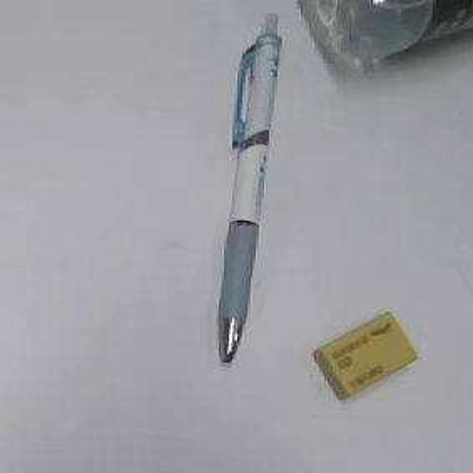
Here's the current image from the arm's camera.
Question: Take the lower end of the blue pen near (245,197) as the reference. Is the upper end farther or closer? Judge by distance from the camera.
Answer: farther

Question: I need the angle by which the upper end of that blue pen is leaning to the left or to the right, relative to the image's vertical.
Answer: 5° right

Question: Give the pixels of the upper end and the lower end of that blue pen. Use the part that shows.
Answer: (263,13) and (229,363)

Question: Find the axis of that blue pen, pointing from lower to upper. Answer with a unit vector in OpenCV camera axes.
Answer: (0.08, -0.91, 0.40)

